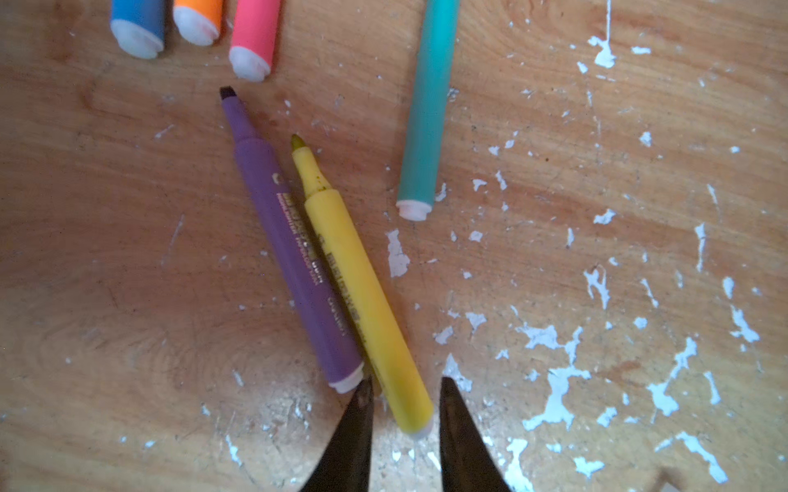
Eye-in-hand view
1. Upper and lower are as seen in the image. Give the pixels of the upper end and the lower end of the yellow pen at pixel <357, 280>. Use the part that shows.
<294, 135> and <426, 435>
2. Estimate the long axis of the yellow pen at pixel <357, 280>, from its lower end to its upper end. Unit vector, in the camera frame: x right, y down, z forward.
x=-0.43, y=-0.90, z=0.04
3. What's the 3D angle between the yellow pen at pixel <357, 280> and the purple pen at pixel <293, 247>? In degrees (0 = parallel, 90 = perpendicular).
3°
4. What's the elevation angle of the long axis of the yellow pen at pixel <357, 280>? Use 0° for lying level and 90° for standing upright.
3°
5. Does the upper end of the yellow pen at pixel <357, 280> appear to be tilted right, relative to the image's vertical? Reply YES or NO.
NO
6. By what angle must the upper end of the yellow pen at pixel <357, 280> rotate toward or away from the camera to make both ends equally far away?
0°
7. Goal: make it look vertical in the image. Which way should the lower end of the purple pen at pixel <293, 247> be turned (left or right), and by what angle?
turn it left by 23°
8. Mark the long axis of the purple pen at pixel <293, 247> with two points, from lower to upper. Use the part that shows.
<354, 387> and <224, 87>
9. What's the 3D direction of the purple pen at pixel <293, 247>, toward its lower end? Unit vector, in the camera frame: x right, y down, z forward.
x=0.42, y=0.91, z=0.01
